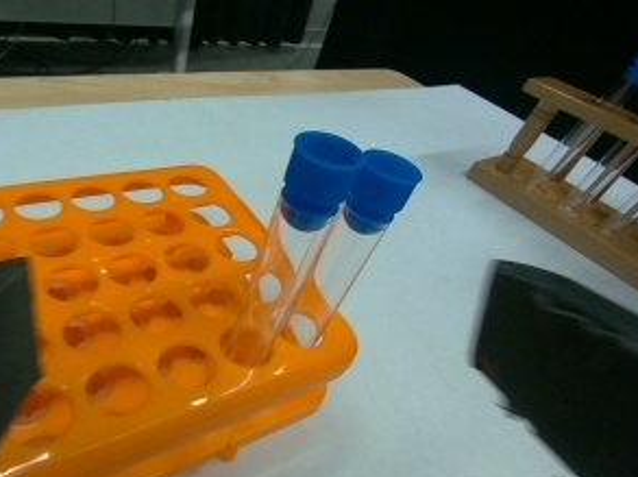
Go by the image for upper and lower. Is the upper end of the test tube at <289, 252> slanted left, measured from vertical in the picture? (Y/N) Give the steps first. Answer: Ends: upper <337, 136>; lower <241, 364>
Result: N
